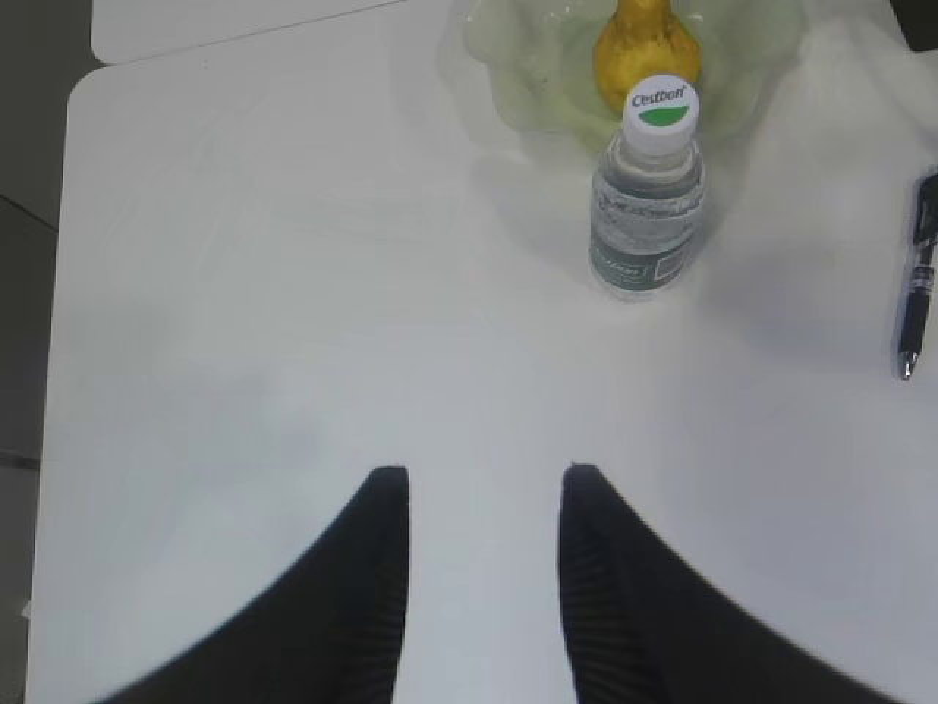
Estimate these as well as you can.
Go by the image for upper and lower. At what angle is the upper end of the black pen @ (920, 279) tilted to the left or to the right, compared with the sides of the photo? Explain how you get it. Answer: Ends: upper (933, 175); lower (907, 380)
Result: right by 7°
